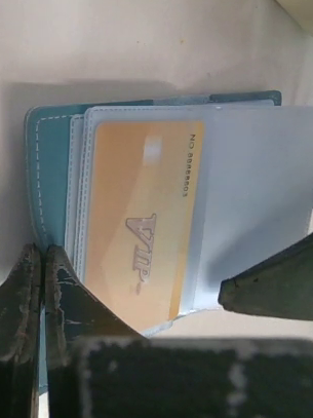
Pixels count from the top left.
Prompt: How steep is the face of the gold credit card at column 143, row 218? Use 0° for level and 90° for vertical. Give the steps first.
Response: Normal (right, down, forward): [0.69, 0.27, -0.67]
Up: [0.76, 0.20, -0.62]
Result: 7 deg

